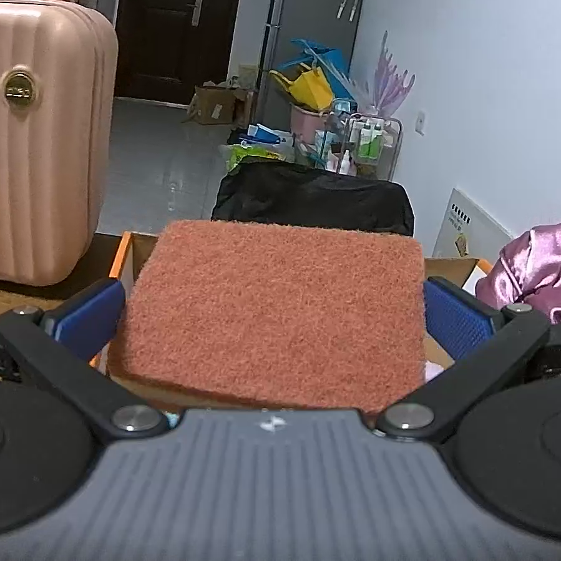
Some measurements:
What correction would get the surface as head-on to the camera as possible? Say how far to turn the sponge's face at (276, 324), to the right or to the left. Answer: turn it right by 3°
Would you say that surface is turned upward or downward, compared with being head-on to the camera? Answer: up
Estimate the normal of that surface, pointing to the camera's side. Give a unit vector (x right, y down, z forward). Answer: x=-0.03, y=-0.57, z=-0.82
